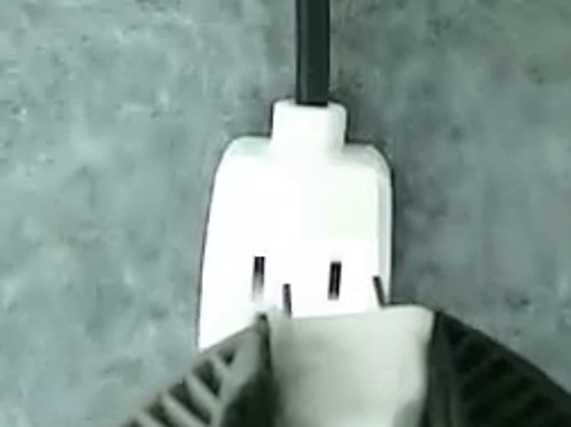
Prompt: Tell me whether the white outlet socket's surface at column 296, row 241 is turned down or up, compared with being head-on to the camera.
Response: Down

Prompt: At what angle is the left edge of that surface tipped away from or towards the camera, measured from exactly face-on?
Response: Away by 1°

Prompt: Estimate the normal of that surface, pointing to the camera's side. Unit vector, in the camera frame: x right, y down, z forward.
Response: (-0.03, 0.20, -0.98)

